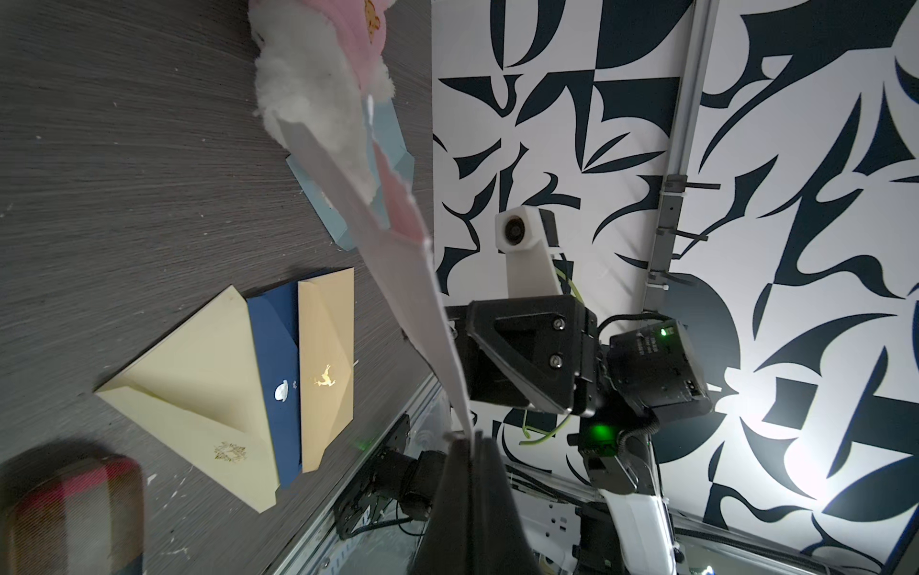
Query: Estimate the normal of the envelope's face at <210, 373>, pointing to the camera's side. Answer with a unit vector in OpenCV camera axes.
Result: (0.93, 0.12, -0.35)
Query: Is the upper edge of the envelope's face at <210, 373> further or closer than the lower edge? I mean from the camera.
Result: closer
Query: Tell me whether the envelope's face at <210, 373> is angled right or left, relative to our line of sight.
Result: right
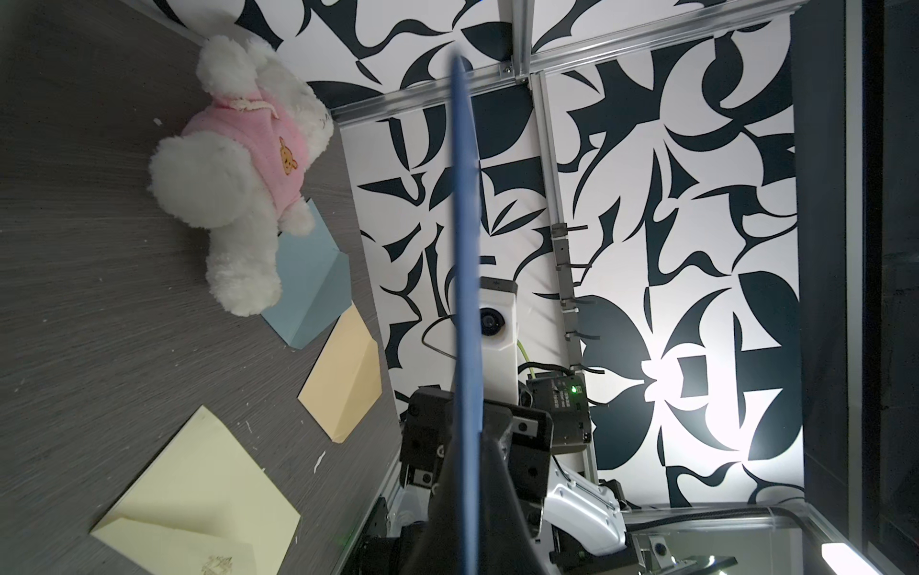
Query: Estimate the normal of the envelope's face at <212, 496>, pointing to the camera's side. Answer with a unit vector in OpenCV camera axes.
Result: (0.97, -0.13, -0.20)
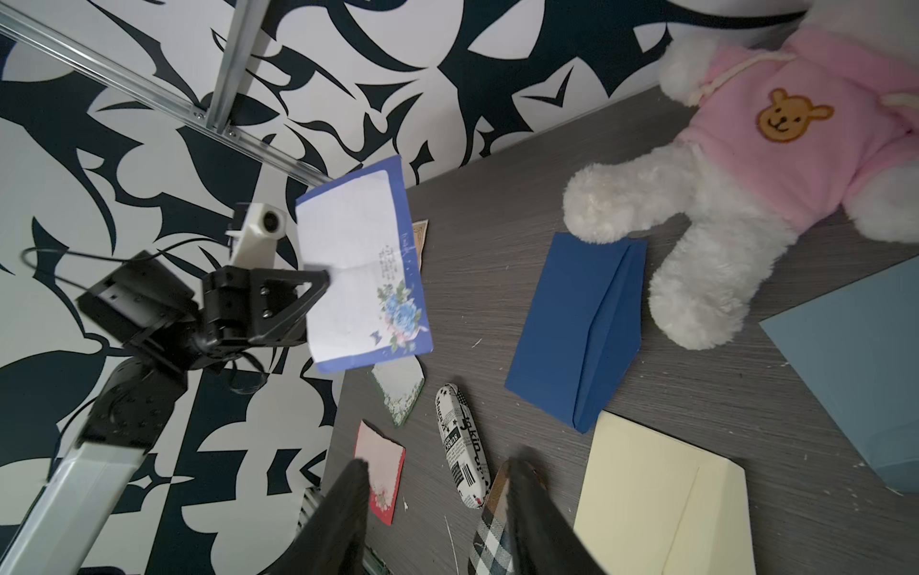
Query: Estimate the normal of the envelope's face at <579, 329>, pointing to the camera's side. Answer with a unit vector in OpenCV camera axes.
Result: (-0.71, -0.27, -0.66)
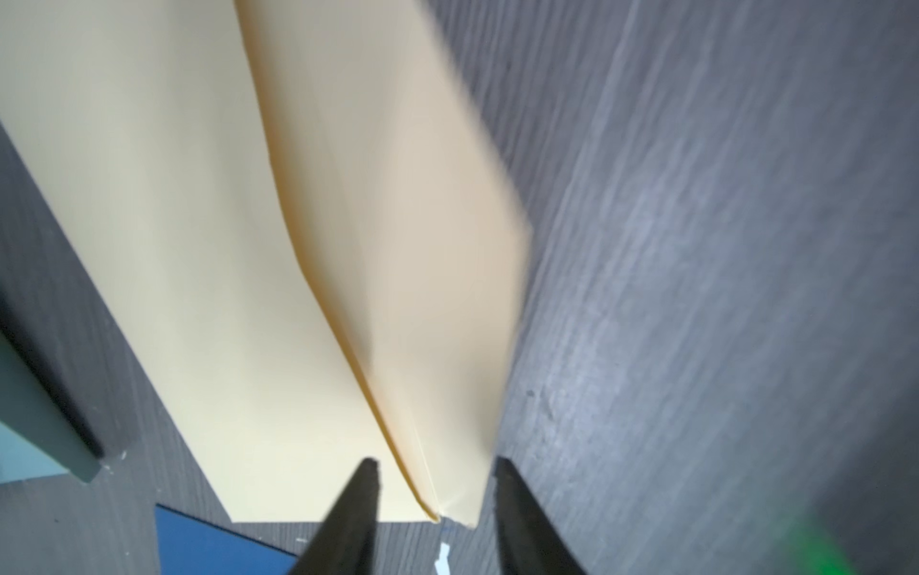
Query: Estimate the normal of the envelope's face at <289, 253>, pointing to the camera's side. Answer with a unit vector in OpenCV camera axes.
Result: (-0.11, 0.35, -0.93)
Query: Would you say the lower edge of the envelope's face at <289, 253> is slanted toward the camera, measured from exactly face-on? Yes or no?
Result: no
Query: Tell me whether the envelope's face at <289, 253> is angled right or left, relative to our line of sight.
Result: left
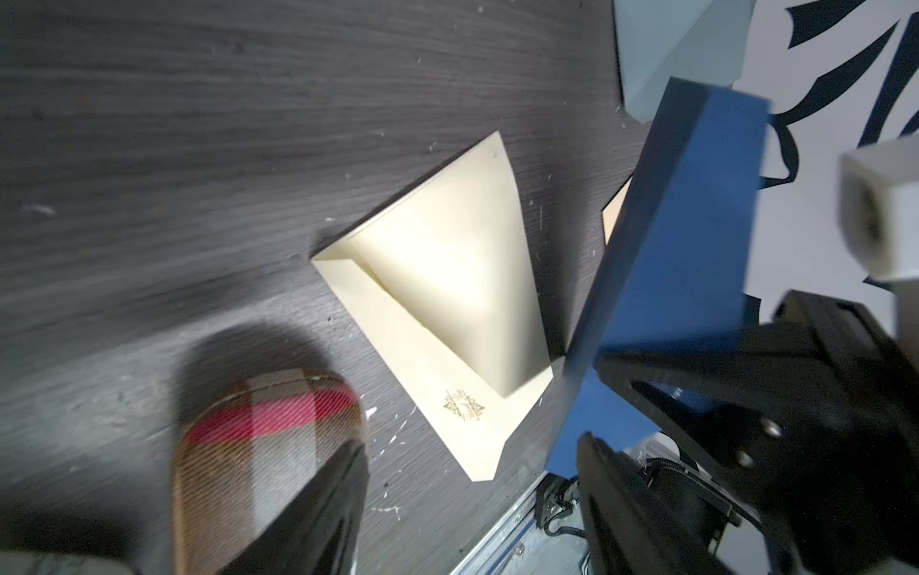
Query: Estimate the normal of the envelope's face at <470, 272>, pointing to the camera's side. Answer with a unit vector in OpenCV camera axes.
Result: (0.63, 0.35, -0.69)
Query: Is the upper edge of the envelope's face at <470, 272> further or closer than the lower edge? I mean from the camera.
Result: closer
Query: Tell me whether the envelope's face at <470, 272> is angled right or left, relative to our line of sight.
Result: right
